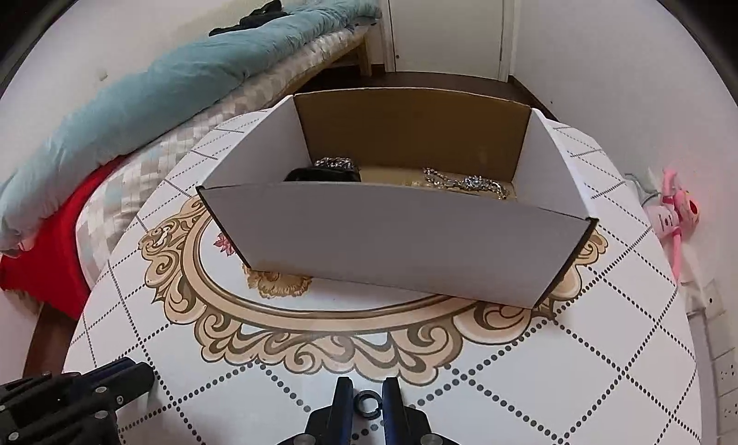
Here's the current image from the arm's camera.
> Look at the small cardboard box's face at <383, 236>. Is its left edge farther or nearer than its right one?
Farther.
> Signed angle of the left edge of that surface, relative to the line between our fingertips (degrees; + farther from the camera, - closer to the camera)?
13
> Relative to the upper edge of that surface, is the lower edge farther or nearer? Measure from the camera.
Farther.
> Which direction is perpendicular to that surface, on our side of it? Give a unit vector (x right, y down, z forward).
[-0.21, 0.70, -0.68]
